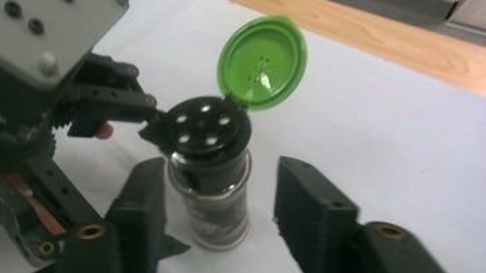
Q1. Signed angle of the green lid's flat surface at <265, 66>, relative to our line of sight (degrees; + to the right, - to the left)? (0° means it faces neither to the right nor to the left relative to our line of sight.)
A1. -8

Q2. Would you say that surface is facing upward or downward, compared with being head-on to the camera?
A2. up

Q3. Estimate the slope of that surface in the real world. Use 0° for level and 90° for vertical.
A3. 33 deg

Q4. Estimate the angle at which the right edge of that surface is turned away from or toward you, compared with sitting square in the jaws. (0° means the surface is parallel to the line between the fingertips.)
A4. 21 deg toward

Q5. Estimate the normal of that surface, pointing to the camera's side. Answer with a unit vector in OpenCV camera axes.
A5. (-0.20, -0.13, -0.97)

